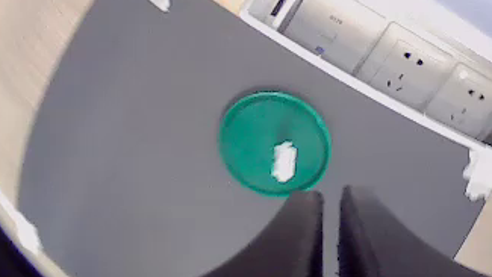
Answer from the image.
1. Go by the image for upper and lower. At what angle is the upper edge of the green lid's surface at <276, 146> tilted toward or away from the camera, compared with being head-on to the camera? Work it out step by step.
Normal (right, down, forward): [0.05, -0.02, -1.00]
Result: 0 degrees
